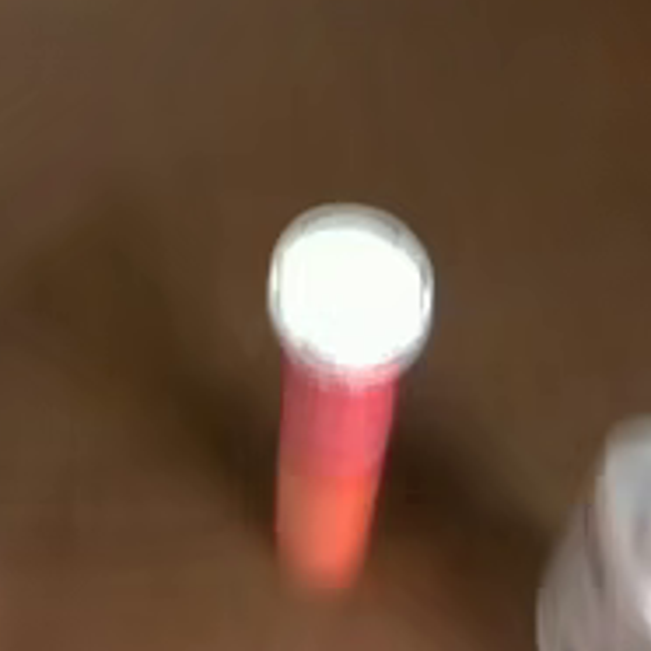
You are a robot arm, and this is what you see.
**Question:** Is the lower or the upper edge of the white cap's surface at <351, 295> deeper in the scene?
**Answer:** upper

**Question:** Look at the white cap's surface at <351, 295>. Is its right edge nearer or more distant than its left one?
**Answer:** more distant

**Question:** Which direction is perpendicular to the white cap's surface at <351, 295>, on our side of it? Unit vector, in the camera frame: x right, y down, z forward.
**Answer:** x=0.11, y=-0.40, z=-0.91

